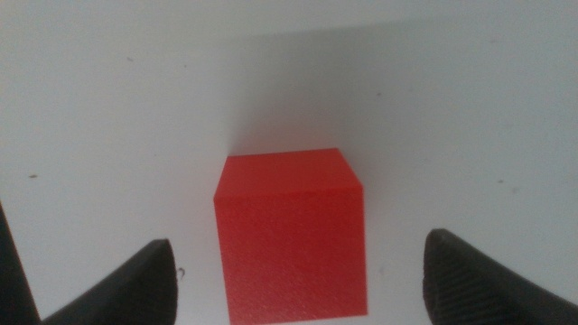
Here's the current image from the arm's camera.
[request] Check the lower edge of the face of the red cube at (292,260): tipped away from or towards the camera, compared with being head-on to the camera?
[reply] Away
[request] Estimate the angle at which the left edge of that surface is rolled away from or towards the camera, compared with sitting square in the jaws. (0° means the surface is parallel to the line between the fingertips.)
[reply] 2 deg towards
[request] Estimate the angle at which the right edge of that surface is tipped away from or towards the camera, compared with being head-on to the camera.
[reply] 2 deg away
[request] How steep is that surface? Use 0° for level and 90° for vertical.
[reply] 1 deg
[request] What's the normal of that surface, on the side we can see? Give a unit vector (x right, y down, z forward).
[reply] (0.03, 0.22, -0.97)
